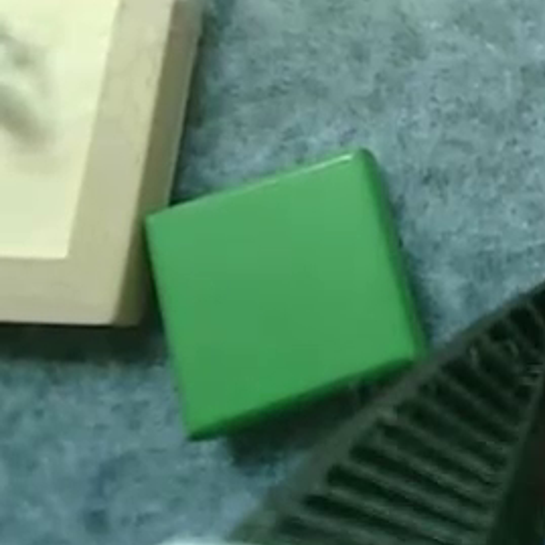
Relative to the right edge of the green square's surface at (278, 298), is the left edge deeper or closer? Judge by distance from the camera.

Deeper

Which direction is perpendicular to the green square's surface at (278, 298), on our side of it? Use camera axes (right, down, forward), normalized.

[-0.41, -0.11, -0.91]

